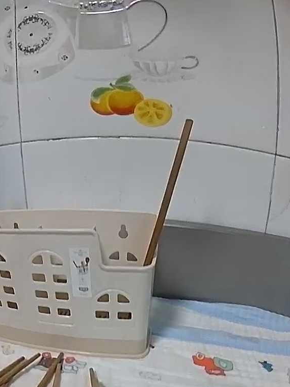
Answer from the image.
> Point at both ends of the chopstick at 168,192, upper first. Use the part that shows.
189,118 and 146,266
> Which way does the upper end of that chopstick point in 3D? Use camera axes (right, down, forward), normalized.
x=0.27, y=-0.96, z=-0.04
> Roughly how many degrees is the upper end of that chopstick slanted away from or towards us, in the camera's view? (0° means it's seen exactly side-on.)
1 deg towards
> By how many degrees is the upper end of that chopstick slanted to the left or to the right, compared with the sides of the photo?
16 deg right
